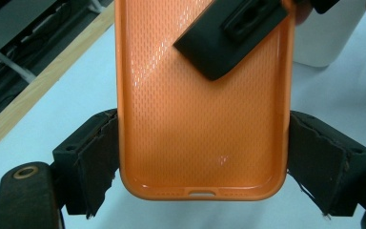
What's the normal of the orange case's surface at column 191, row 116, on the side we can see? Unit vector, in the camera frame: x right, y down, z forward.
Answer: (-0.02, -0.04, -1.00)
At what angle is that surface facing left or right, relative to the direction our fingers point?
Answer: 1° left
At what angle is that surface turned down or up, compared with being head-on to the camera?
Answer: 2° up
